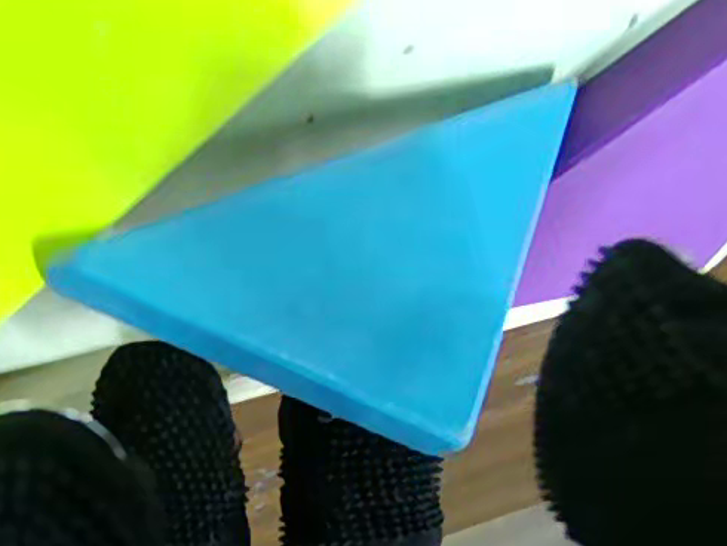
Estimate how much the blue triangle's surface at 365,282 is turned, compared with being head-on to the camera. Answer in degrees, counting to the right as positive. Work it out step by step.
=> Normal (right, down, forward): (0.48, -0.18, -0.86)
Result: 30
